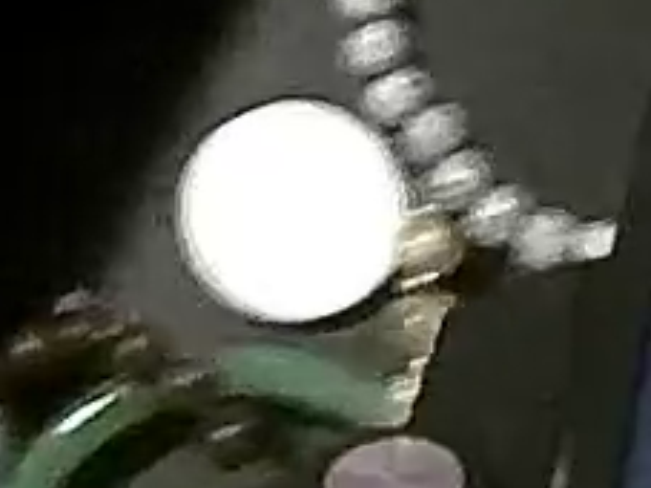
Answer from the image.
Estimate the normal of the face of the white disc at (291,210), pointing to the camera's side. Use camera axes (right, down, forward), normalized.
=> (-0.08, -0.21, -0.97)
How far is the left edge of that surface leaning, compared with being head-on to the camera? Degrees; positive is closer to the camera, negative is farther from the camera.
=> -6
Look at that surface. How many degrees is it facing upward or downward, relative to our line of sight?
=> upward by 13°
